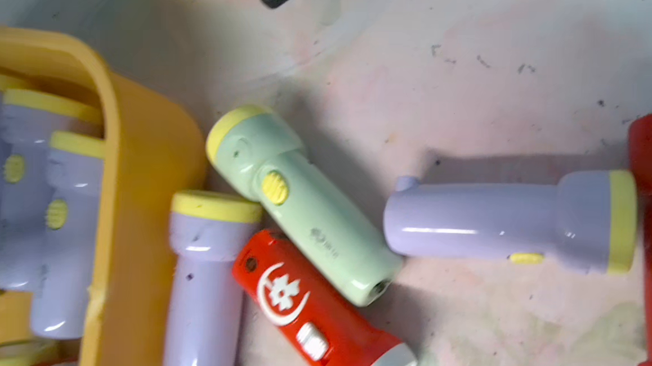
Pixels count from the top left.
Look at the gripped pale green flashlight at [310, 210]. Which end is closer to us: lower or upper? the lower end
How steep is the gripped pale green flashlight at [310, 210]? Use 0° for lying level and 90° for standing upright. 4°
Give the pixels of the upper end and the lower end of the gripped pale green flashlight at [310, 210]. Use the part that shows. [224, 115] and [383, 292]
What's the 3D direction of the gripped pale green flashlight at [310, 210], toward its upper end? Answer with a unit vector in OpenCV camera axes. (-0.62, -0.66, 0.42)
